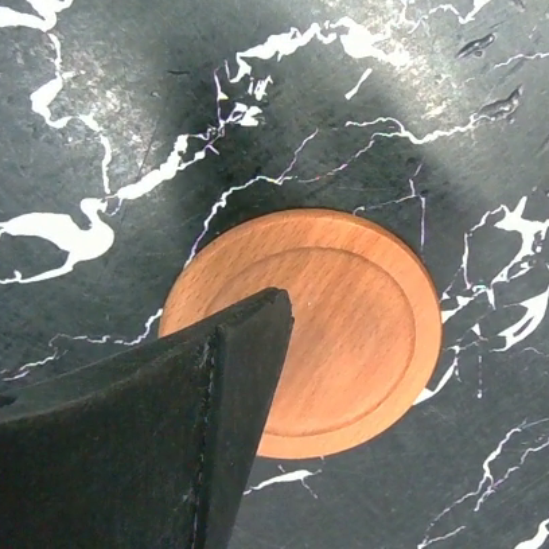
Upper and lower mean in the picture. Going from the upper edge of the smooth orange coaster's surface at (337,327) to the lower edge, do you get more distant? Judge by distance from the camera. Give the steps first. Normal (right, down, forward): x=-0.01, y=0.38, z=-0.93
Result: Yes.
